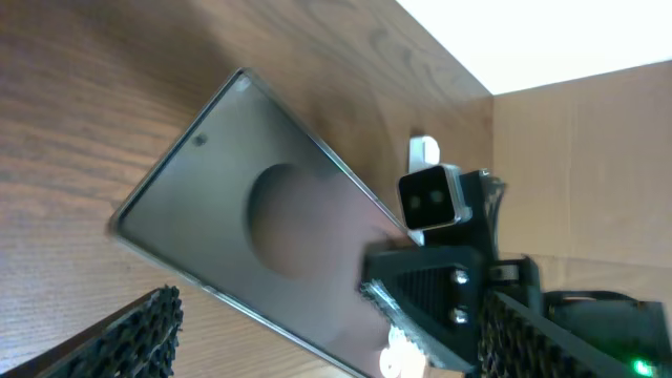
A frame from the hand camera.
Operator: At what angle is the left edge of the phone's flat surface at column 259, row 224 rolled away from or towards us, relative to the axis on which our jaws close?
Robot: Towards by 42 degrees.
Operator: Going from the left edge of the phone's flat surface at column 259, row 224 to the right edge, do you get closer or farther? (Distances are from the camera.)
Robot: Farther.
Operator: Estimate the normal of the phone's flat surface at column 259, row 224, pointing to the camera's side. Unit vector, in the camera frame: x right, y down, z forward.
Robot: (0.67, -0.15, -0.73)
